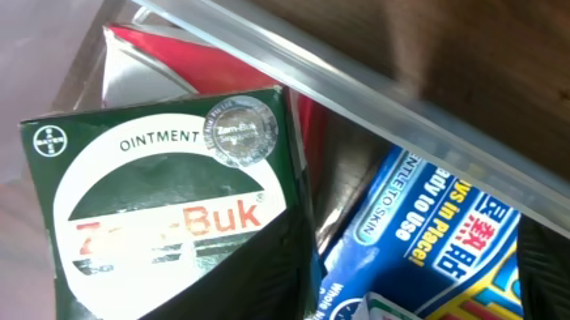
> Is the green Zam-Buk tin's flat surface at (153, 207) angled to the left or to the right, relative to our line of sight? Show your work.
Normal (right, down, forward): x=-0.22, y=0.23, z=-0.95
Result: left
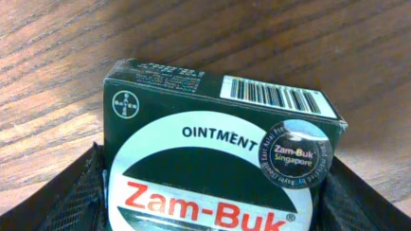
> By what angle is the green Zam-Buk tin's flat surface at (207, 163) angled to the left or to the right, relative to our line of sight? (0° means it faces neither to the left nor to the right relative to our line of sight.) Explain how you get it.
Normal (right, down, forward): x=-0.14, y=0.32, z=-0.94
Result: 8° left
